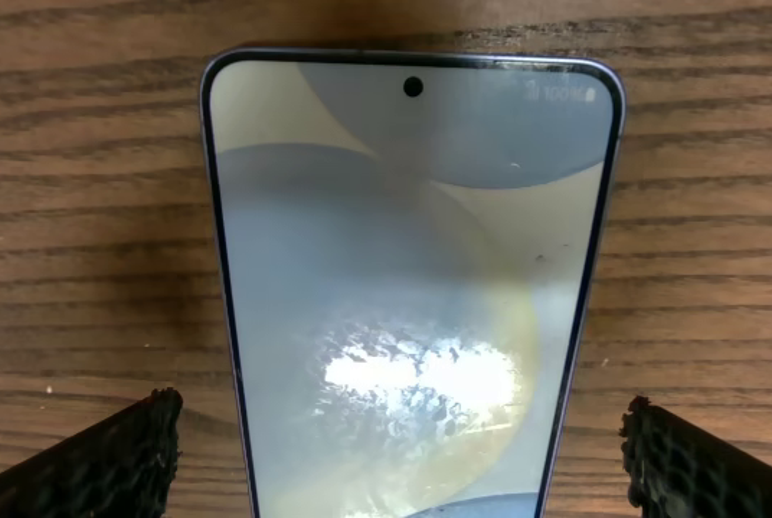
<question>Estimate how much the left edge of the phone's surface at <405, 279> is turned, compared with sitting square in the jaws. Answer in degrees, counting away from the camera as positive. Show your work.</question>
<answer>Normal (right, down, forward): [-0.02, 0.37, -0.93]
Line between the fingertips: [1.00, 0.01, -0.05]
Result: -2</answer>
